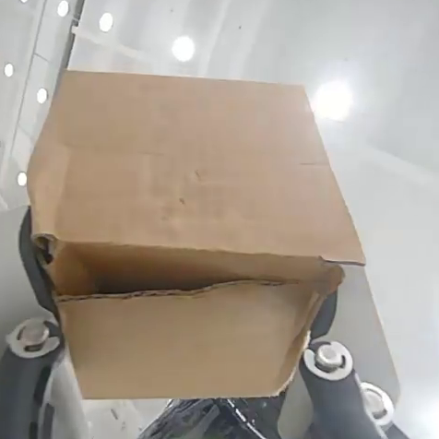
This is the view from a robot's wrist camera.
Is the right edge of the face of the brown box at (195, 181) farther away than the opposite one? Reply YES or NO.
YES

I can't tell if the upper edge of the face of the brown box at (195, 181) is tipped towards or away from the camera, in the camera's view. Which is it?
Away from the camera

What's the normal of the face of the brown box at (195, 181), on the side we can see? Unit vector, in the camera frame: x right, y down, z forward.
[0.14, -0.66, -0.74]

